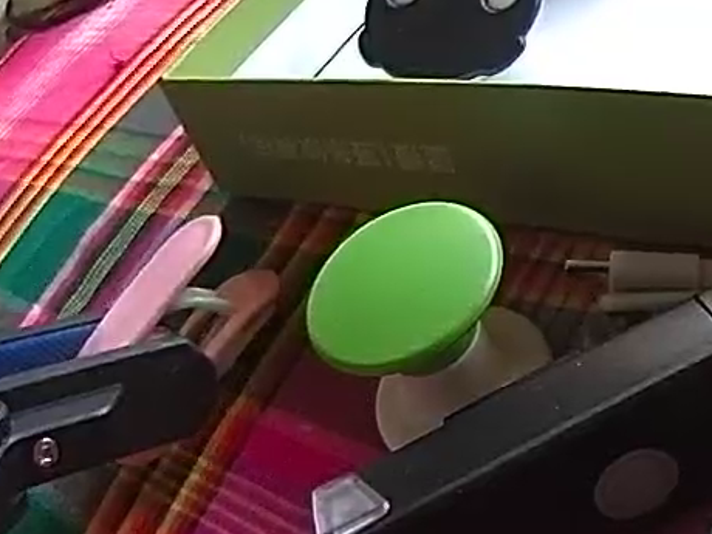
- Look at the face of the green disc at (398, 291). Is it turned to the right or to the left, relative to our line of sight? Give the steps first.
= Normal (right, down, forward): (-0.43, -0.65, -0.63)
Result: left
